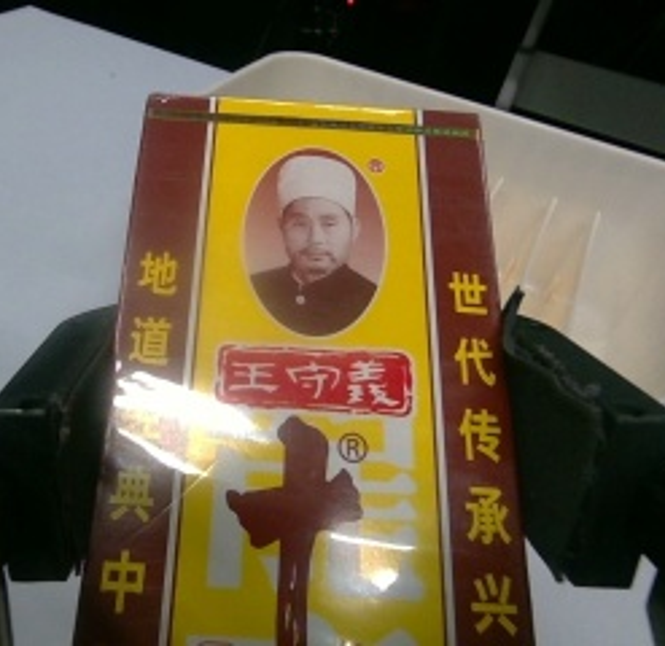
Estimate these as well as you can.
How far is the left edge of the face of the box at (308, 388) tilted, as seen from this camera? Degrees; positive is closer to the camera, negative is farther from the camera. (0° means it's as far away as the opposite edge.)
7
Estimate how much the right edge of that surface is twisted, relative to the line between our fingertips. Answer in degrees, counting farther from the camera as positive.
0
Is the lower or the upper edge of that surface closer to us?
lower
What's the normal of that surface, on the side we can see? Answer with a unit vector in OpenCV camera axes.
x=0.16, y=-0.34, z=-0.93
